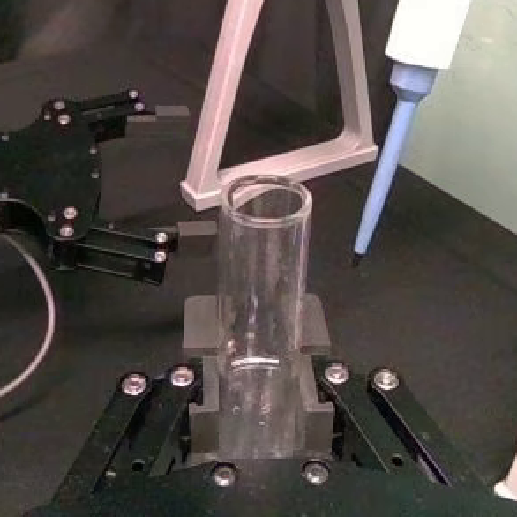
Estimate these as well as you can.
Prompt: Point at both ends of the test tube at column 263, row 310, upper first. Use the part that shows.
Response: column 267, row 175 and column 258, row 460

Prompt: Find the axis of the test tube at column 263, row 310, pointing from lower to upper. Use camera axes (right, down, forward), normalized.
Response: x=0.04, y=-0.91, z=-0.42

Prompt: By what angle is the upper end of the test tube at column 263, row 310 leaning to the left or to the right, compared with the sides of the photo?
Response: right by 2 degrees

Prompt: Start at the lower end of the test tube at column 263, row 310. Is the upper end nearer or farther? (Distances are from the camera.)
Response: nearer

